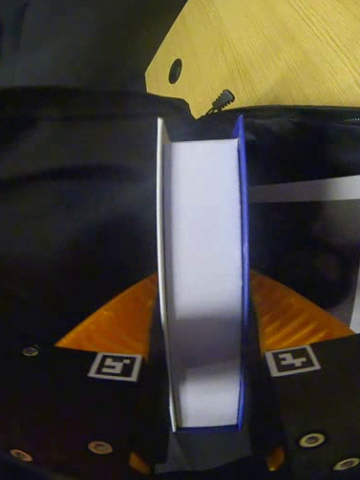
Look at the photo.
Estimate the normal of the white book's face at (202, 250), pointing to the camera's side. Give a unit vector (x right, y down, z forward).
x=-0.10, y=0.02, z=-1.00
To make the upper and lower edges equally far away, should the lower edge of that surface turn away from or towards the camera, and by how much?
turn it 3 degrees towards the camera
